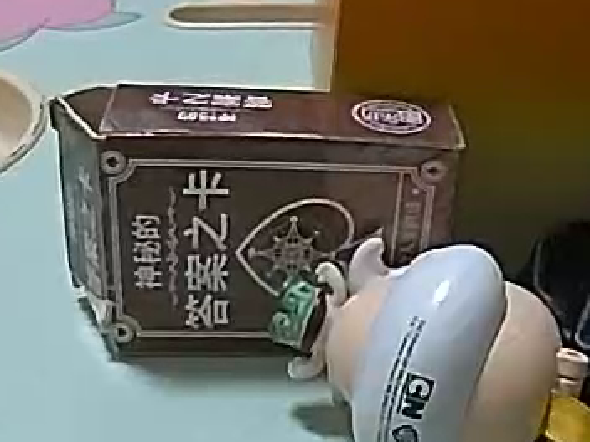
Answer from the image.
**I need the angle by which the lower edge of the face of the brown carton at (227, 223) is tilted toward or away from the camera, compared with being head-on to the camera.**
away by 30 deg

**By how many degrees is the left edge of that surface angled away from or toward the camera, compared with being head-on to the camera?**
0 deg

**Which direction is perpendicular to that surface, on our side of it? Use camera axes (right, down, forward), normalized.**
x=0.06, y=0.50, z=-0.86

